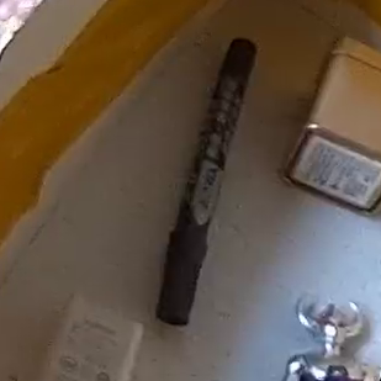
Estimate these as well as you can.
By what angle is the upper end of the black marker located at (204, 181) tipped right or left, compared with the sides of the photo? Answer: Right by 15°.
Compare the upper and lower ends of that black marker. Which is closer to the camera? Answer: Lower.
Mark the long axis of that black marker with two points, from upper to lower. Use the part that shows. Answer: (246, 39) and (172, 326)
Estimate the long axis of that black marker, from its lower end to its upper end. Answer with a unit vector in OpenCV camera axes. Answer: (0.25, -0.84, 0.48)
